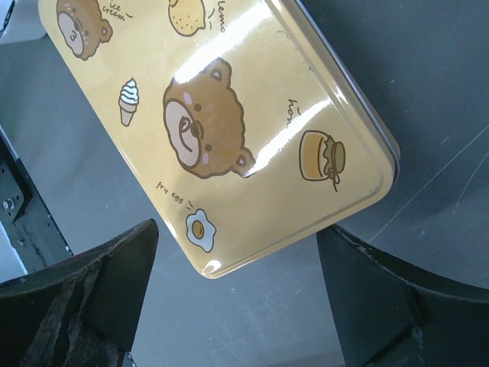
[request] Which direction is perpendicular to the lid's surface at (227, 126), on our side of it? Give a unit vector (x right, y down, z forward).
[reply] x=-0.48, y=0.24, z=-0.84
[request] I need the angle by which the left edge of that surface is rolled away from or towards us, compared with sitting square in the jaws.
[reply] 30° away
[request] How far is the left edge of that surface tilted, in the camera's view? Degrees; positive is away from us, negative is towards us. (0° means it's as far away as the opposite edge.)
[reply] 32
